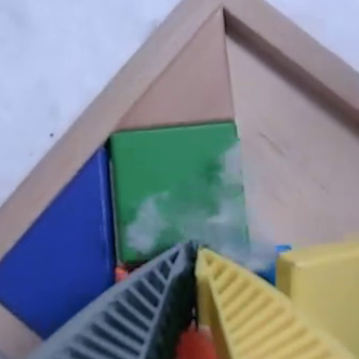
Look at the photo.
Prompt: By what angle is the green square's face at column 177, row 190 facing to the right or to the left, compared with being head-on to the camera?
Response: 0 degrees

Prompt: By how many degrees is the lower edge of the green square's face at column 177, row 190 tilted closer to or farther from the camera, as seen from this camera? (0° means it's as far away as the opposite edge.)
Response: closer by 1 degree

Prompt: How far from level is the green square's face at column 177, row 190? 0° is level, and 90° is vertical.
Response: 2 degrees

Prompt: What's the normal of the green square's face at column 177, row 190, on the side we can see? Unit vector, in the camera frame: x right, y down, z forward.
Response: (0.00, -0.05, -1.00)

